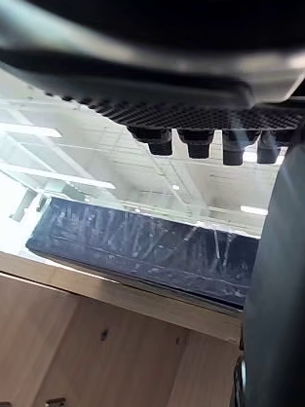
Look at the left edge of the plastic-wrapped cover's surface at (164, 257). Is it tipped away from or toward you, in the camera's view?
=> Away
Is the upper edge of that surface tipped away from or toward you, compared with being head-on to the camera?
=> Away
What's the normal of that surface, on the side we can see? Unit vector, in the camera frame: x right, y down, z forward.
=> (-0.22, -0.55, -0.81)
